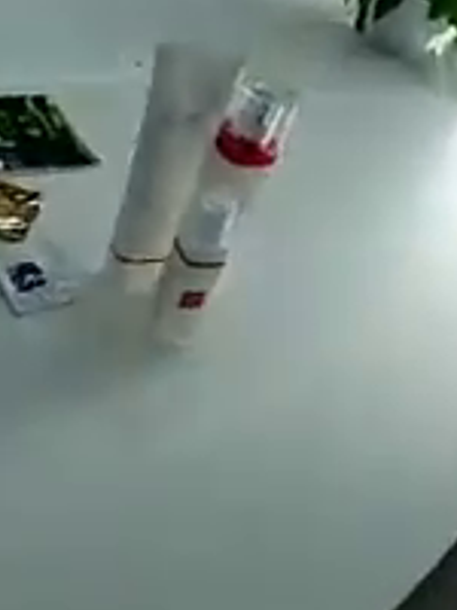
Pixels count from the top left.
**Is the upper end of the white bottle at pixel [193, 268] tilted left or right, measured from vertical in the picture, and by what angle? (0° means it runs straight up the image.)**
19° right

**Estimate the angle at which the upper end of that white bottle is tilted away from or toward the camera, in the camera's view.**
35° toward the camera

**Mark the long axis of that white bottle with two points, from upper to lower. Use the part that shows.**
[218, 193] and [167, 342]

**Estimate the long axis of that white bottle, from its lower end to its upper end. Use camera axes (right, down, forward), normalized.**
[0.29, -0.75, -0.59]

